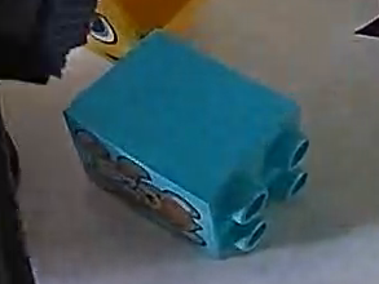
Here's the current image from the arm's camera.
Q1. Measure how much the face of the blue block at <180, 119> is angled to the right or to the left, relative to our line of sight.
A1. to the left by 6°

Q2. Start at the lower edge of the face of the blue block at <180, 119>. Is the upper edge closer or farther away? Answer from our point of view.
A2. farther away

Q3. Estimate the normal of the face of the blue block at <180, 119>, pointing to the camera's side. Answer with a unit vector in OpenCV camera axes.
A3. x=-0.08, y=-0.49, z=-0.87

